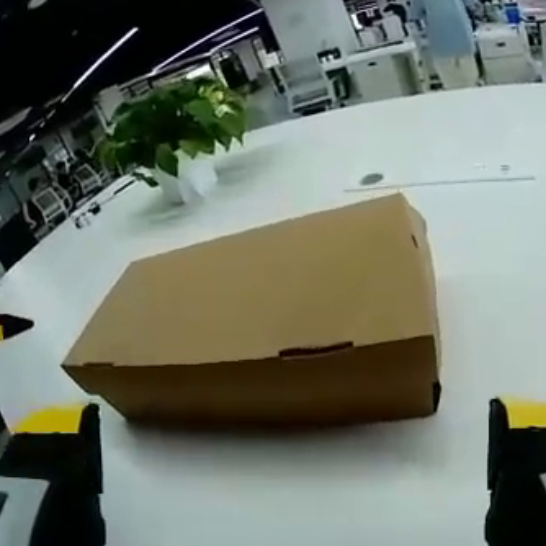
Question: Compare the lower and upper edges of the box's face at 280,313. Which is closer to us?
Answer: the lower edge

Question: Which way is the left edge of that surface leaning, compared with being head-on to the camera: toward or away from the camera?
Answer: away from the camera

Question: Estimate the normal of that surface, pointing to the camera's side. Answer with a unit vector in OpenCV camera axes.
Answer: x=-0.38, y=-0.75, z=-0.54

